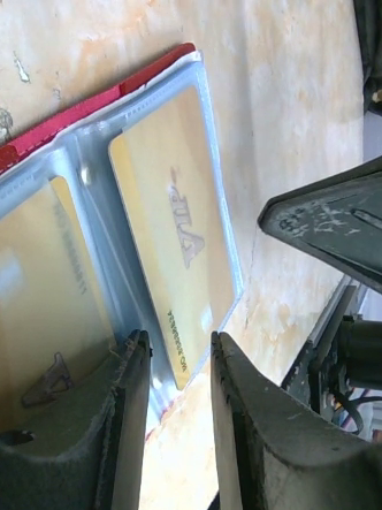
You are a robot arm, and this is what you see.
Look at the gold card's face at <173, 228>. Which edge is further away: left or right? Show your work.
Normal (right, down, forward): x=0.89, y=0.04, z=-0.45
Result: Right.
